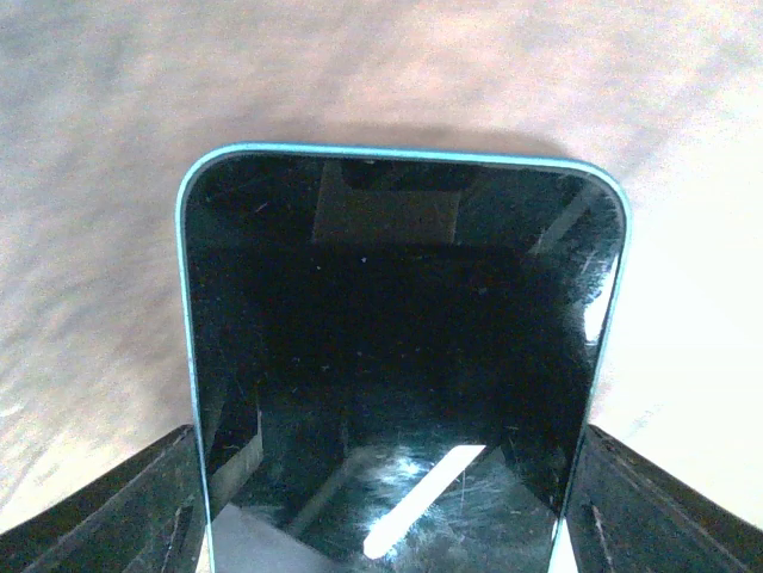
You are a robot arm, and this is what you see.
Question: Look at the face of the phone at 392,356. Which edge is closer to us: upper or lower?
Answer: Upper

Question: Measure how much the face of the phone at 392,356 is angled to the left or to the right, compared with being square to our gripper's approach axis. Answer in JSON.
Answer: {"direction": "left", "degrees": 1}

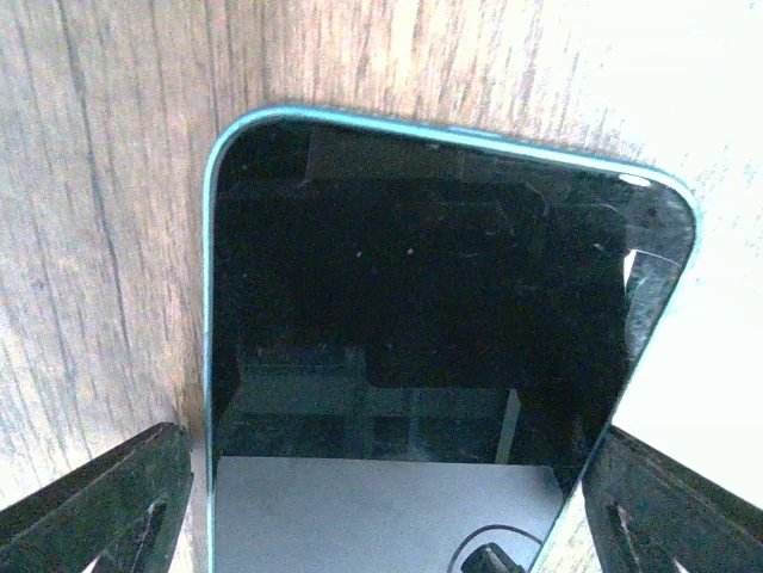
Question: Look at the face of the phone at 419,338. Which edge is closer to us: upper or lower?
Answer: Upper

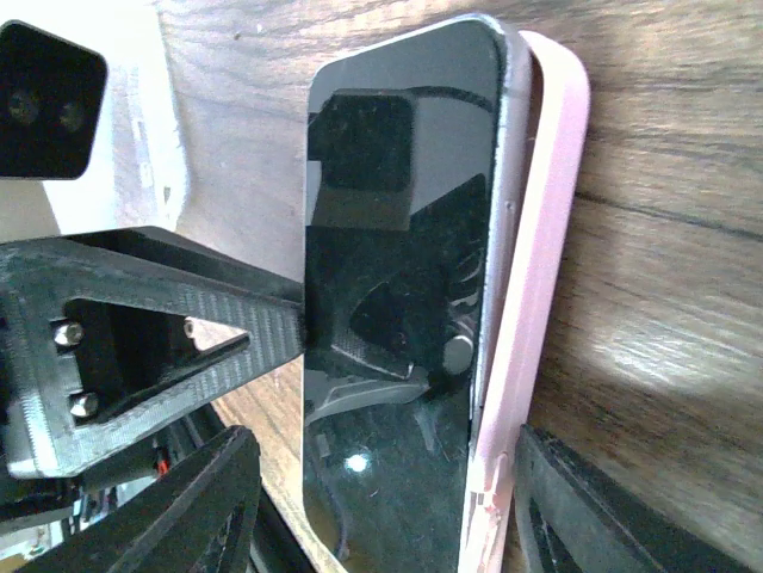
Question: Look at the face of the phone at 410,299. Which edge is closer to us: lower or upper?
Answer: Upper

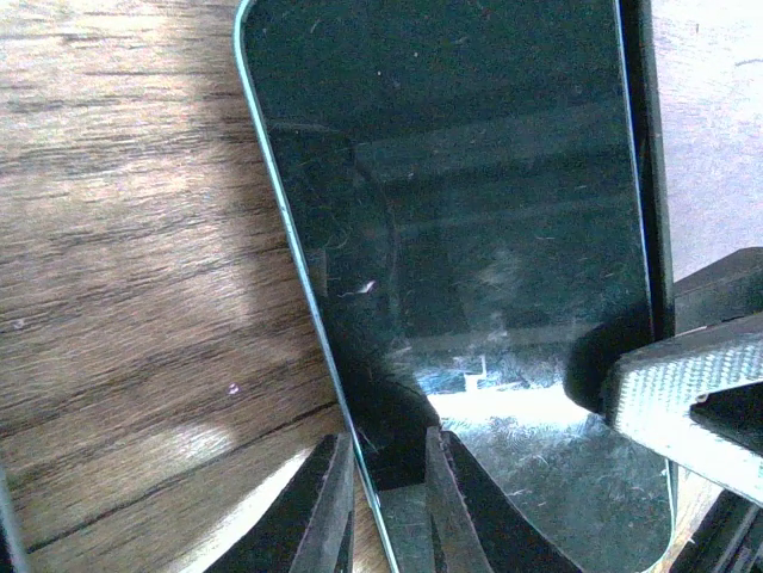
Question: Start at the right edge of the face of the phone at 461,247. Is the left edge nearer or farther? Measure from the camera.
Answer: Nearer

